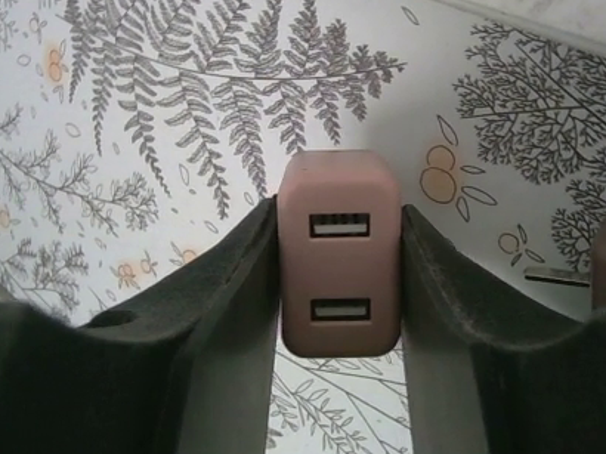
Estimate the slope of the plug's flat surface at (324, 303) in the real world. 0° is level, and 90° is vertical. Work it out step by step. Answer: Normal (right, down, forward): [-0.10, 0.29, -0.95]
Up: [-0.59, 0.25, -0.77]
Result: 31 degrees
